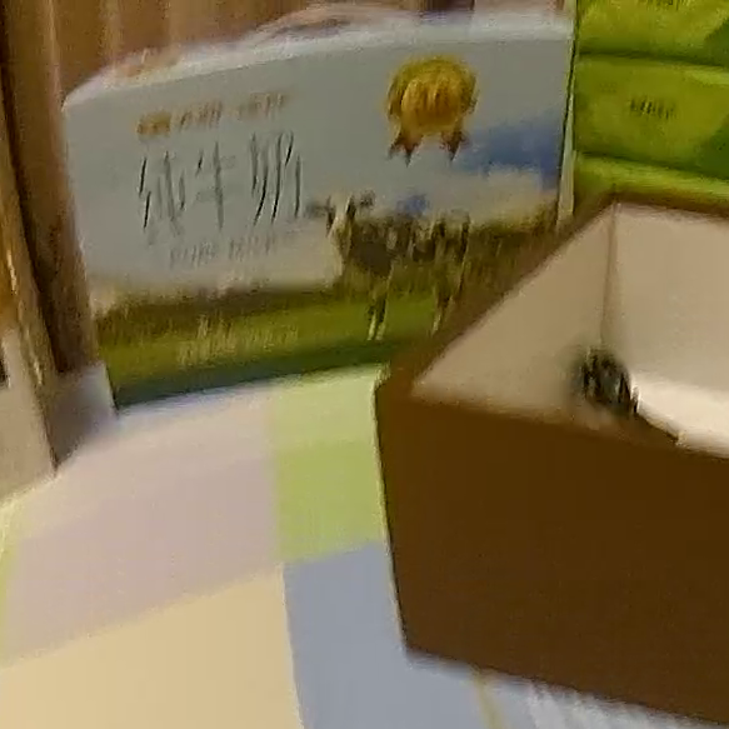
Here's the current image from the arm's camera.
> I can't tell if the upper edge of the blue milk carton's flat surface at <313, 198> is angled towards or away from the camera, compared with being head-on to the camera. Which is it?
towards
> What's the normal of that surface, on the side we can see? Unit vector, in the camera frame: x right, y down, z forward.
[-0.02, 0.44, -0.90]
